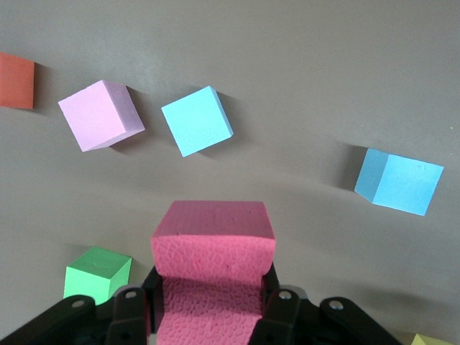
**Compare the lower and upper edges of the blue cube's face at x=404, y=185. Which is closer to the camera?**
the upper edge

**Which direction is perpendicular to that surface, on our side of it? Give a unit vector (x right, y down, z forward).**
x=-0.08, y=0.20, z=-0.98

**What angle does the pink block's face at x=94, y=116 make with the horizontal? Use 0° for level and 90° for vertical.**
0 degrees

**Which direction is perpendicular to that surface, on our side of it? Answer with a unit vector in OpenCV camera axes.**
x=-0.07, y=0.19, z=-0.98

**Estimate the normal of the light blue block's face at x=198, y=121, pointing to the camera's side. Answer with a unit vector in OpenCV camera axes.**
x=-0.06, y=0.19, z=-0.98

